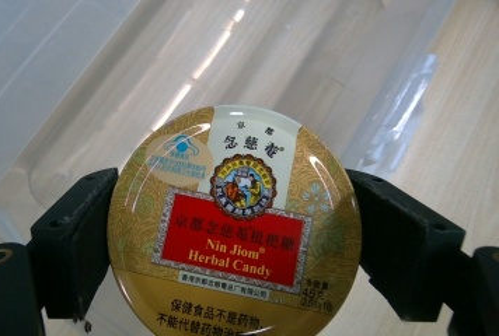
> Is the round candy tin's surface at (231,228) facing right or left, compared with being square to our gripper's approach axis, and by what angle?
left by 1°
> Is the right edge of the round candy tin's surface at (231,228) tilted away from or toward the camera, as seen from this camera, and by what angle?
away from the camera by 5°
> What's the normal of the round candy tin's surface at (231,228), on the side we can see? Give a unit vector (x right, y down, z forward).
x=0.14, y=-0.08, z=-0.99
